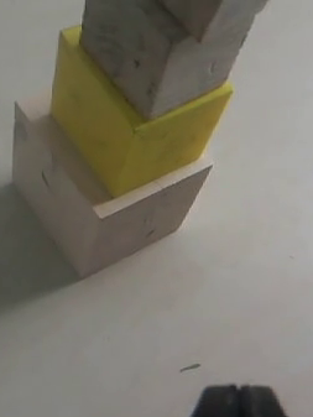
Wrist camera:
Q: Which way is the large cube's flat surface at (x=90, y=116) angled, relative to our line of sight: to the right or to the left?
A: to the left
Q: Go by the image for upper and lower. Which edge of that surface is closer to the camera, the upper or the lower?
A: the upper edge
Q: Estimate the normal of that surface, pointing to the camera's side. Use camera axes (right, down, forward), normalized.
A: [-0.77, 0.42, -0.47]
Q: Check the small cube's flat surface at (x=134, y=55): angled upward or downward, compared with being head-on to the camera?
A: downward
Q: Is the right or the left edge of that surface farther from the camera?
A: the left edge
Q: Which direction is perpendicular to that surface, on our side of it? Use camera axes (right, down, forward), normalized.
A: [-0.73, 0.47, -0.49]
